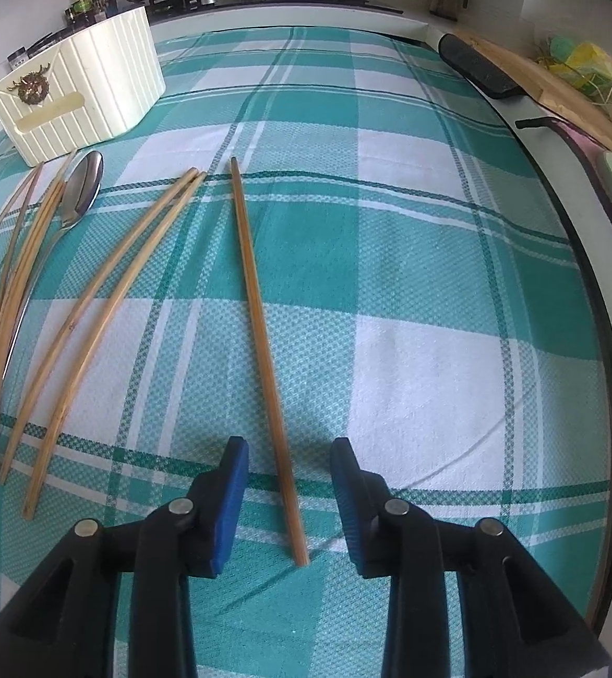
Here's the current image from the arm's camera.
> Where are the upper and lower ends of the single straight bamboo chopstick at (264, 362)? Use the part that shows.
(233, 156) and (302, 566)
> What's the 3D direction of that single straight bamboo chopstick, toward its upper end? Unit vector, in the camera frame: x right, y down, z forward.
(-0.20, -0.90, 0.39)
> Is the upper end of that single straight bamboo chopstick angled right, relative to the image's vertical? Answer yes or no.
no
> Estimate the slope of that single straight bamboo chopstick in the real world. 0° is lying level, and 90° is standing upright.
0°
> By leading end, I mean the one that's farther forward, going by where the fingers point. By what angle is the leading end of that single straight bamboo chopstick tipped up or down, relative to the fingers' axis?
55° up
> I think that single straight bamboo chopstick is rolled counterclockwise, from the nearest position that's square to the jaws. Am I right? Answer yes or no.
yes
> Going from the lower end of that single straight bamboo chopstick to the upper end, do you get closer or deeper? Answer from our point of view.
deeper
